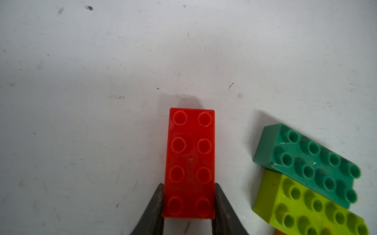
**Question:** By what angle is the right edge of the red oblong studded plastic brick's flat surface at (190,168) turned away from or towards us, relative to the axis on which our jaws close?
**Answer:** 2° away from us

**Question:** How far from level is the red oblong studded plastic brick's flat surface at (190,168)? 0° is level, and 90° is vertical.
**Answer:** 4°

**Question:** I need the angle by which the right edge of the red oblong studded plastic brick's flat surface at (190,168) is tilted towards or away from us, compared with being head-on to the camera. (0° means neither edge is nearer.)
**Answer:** 3° away from us

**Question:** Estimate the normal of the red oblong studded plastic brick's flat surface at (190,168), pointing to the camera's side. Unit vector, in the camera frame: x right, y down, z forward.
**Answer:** [0.03, -0.19, -0.98]

